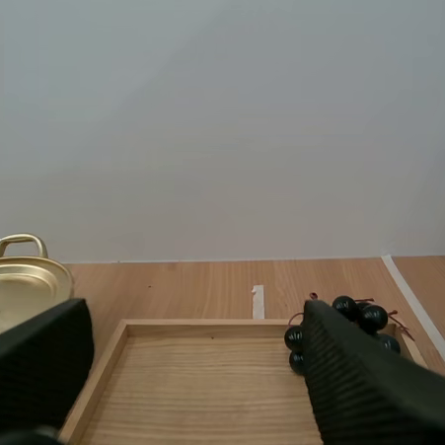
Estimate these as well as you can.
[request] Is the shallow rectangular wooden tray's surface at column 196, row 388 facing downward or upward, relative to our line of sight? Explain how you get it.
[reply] Normal (right, down, forward): (-0.06, -0.91, -0.41)
Result: up
